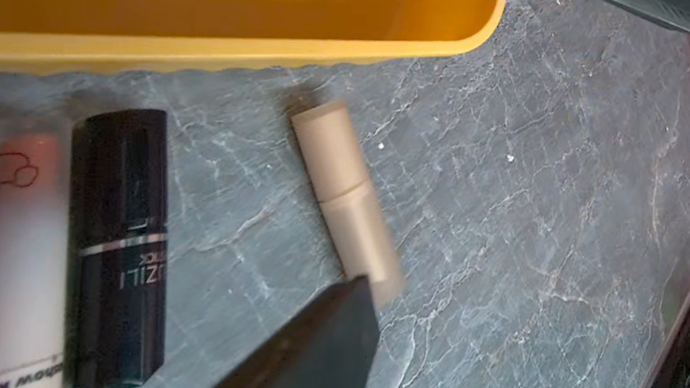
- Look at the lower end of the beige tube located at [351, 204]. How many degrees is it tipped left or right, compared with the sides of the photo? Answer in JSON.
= {"direction": "right", "degrees": 19}
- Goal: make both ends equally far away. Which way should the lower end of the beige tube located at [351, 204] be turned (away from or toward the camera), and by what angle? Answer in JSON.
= {"turn": "toward", "degrees": 9}
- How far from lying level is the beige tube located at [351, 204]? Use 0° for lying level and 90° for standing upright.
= 2°.
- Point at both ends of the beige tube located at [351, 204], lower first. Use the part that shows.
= [386, 306] and [317, 106]
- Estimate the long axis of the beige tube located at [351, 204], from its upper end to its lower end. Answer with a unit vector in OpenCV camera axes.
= [0.37, 0.92, 0.13]
